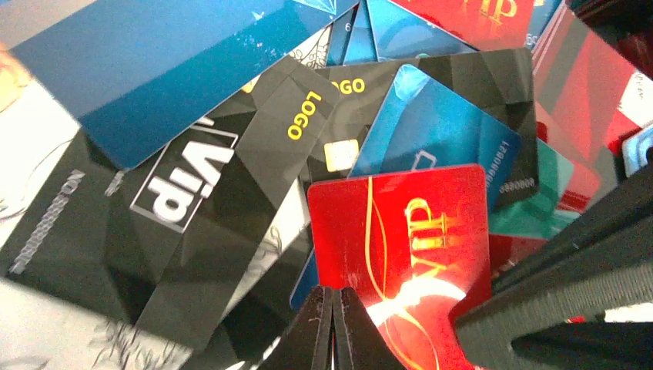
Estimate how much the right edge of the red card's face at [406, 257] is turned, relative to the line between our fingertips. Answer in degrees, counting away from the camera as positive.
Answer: 2
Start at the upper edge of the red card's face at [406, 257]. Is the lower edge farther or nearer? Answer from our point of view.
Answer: Farther
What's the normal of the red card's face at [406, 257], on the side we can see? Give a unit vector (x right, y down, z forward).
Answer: (0.01, 0.15, -0.99)
